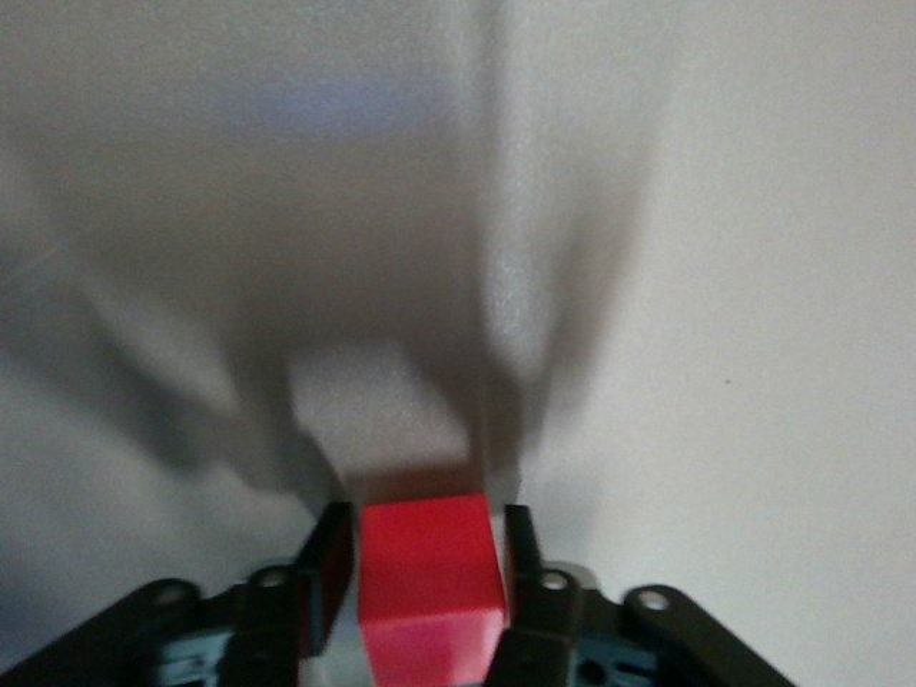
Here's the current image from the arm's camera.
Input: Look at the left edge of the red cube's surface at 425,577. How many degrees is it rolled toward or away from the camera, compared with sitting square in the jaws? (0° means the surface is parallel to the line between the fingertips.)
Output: 2° away
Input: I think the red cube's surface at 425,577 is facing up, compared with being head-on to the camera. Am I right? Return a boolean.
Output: True
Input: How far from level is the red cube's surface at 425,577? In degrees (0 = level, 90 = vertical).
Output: 87°
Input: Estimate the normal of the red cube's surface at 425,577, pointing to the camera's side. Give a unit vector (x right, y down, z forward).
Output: x=-0.06, y=-0.86, z=-0.50
